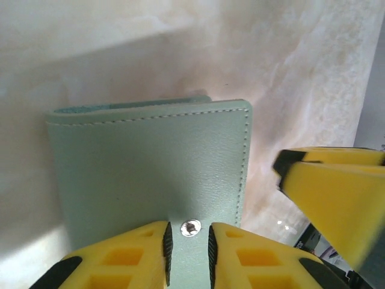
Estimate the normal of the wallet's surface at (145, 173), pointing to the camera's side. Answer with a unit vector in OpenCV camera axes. x=0.42, y=0.35, z=-0.84
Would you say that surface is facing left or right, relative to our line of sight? right
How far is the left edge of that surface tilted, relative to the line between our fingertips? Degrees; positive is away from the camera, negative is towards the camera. -24
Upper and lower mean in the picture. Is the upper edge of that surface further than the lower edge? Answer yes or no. no
